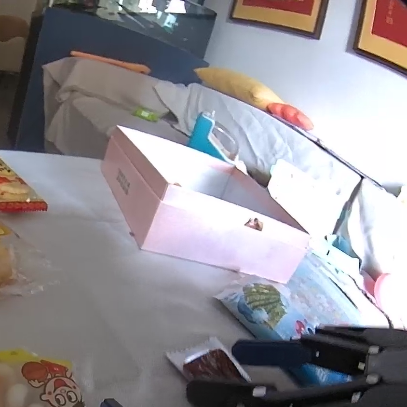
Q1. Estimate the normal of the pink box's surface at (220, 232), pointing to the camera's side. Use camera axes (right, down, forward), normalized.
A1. [0.43, 0.41, -0.81]

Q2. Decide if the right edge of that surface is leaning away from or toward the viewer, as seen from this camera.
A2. away

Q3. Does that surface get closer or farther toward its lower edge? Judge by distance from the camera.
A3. farther

